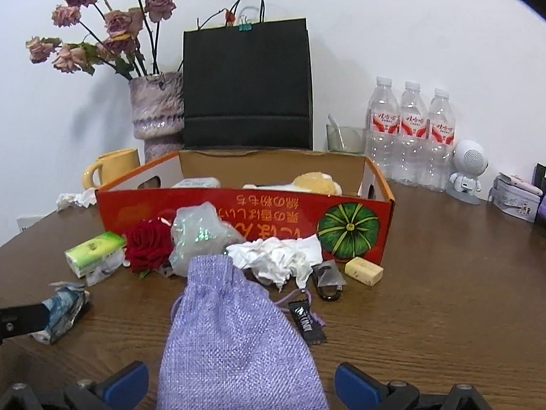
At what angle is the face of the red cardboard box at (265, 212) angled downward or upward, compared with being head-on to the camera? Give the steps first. Normal (right, down, forward): x=-0.18, y=0.37, z=-0.91
Result: Down by 24 deg
